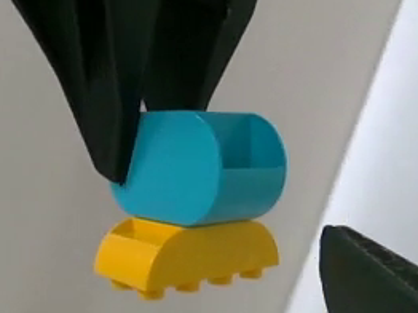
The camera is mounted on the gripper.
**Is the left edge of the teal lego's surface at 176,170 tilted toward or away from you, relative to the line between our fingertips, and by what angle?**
Away by 52 deg

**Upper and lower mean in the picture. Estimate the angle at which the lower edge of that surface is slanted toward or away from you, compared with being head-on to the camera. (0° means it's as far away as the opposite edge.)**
0 deg

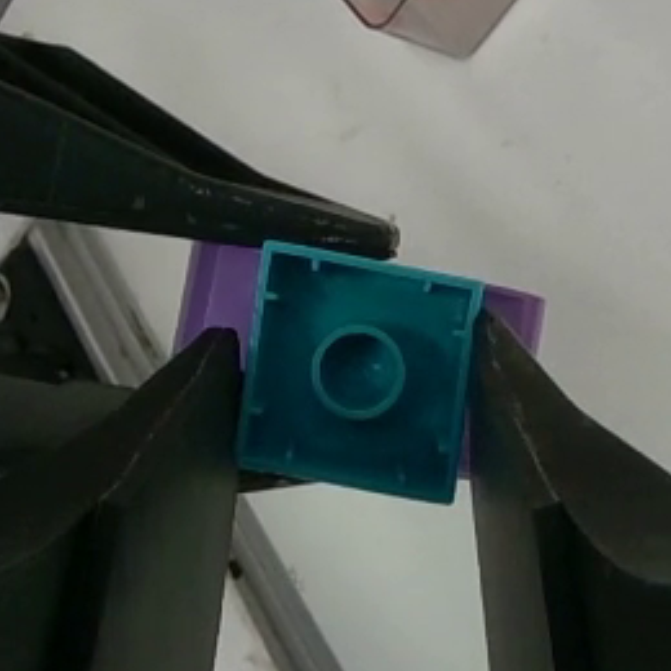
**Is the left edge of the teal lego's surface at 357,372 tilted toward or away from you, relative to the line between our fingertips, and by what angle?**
Toward by 1 deg

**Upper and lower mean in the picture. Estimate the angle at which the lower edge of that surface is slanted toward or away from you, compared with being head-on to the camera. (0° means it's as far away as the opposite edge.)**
Away by 3 deg

